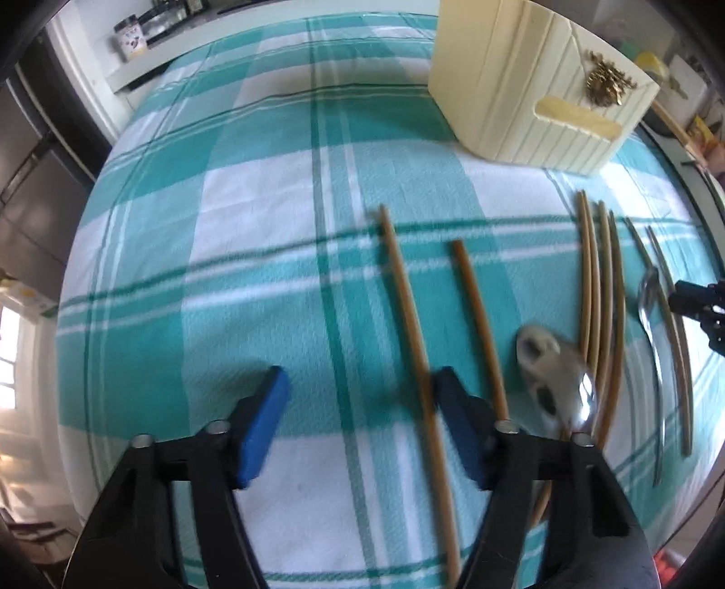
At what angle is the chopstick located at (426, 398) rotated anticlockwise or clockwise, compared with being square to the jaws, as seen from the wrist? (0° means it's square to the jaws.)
12 deg anticlockwise.
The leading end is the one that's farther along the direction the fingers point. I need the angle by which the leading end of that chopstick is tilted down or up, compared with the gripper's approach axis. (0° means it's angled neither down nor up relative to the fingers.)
55 deg up.
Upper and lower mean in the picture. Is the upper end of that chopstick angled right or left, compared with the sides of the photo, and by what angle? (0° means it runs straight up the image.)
11 deg left.
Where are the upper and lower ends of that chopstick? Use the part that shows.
(381, 205) and (453, 588)
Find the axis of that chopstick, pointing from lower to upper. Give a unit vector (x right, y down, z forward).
x=-0.17, y=-0.92, z=0.35
